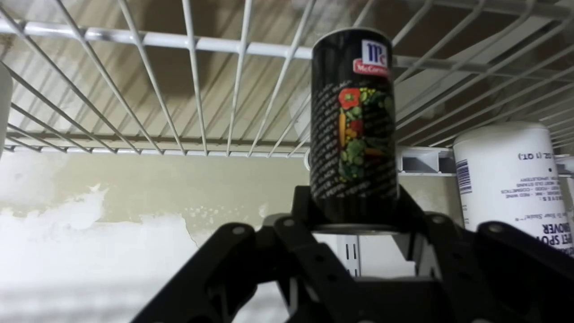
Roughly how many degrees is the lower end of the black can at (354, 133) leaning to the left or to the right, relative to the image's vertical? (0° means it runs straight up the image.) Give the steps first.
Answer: Ends: lower (356, 233); upper (353, 28)
Result: right by 1°
